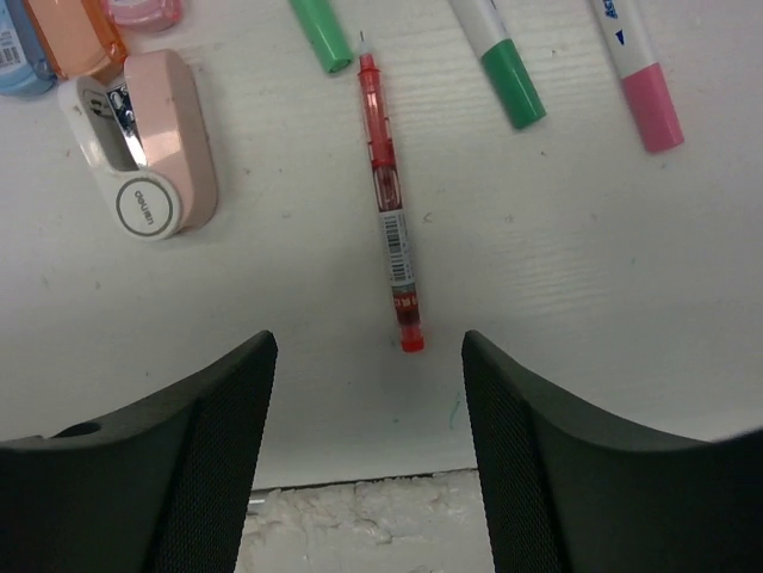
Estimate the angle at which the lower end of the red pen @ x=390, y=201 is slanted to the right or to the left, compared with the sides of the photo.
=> right by 9°
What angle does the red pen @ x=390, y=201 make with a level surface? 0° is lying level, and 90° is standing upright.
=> 1°
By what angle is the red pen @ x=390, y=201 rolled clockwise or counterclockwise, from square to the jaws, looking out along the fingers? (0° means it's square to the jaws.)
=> CCW by 12°
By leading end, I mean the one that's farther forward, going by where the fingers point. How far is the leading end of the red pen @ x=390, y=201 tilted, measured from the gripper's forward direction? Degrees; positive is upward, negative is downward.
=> 52
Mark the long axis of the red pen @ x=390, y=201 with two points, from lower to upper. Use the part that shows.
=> x=414, y=352 and x=362, y=33
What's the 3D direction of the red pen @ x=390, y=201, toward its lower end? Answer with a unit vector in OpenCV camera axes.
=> x=0.17, y=0.97, z=0.17
